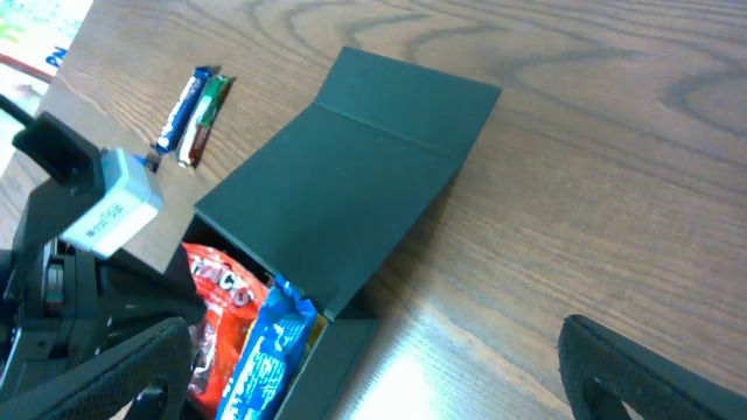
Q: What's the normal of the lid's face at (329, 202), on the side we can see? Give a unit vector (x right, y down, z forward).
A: [-0.18, -0.60, -0.78]
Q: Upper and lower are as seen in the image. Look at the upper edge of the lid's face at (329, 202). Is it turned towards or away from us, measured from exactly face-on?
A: away
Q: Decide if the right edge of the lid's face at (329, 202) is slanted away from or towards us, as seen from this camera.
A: towards
